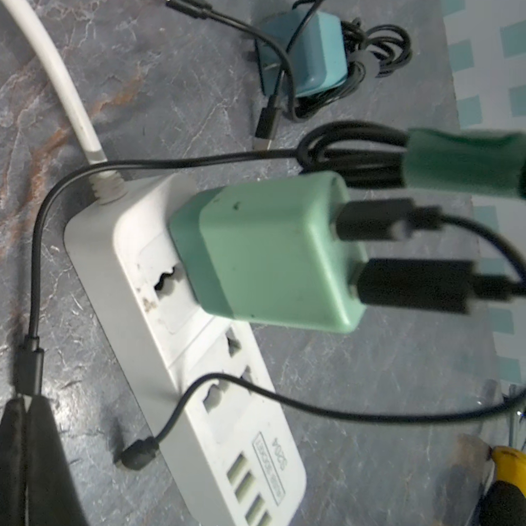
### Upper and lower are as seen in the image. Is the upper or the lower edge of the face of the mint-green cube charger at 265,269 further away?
The lower edge.

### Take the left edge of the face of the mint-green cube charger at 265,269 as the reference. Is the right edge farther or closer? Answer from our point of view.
Closer.

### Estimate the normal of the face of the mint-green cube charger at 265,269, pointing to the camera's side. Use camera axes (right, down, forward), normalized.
x=-0.35, y=0.54, z=-0.77

